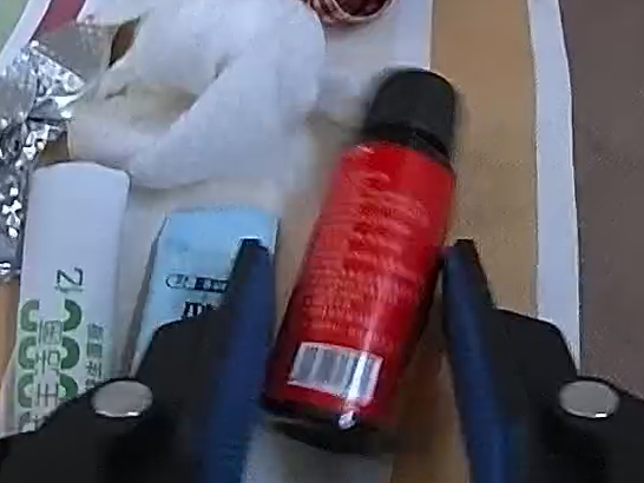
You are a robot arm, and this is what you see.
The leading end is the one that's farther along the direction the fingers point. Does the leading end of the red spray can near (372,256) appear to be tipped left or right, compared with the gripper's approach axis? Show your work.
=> Ends: upper (426,70); lower (314,441)
Axis, lower to upper (right, down, forward): x=0.29, y=-0.85, z=0.43
Fingers: x=0.05, y=-0.46, z=0.89
Result: right
